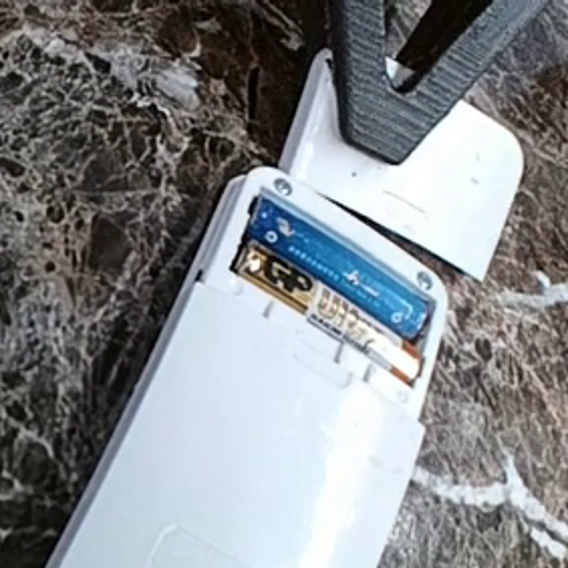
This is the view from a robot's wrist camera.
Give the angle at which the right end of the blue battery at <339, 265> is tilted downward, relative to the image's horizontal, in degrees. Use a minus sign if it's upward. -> 33
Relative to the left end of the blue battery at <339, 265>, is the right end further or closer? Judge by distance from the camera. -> further
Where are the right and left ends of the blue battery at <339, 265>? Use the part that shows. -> <424, 325> and <252, 211>
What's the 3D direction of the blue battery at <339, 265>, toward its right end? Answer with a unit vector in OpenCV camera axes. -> [0.84, 0.48, 0.24]
